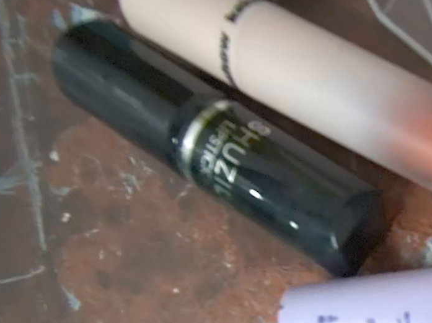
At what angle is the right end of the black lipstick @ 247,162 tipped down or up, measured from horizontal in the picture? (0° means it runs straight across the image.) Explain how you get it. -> Ends: right 375,247; left 59,38
Result: Down by 33°
